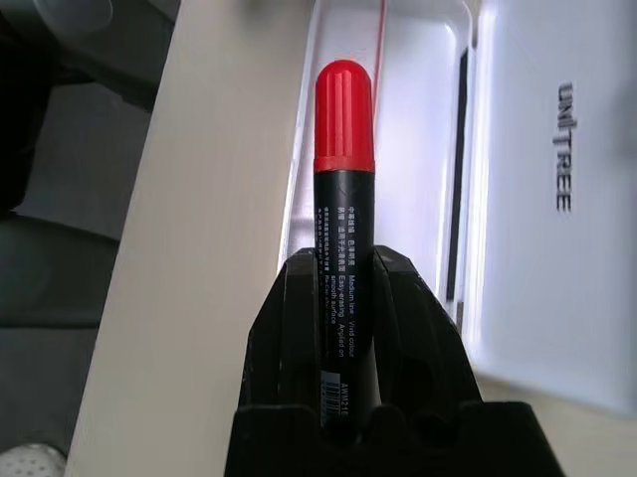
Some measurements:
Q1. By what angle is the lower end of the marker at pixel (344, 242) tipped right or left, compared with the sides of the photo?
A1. 1° right

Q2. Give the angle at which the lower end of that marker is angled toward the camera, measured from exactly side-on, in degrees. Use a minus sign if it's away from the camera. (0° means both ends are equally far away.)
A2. 5

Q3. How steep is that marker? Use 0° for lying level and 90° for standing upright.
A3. 4°

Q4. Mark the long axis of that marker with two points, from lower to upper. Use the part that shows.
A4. (347, 425) and (341, 60)

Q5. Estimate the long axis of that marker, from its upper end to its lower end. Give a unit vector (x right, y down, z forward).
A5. [0.01, 1.00, -0.08]

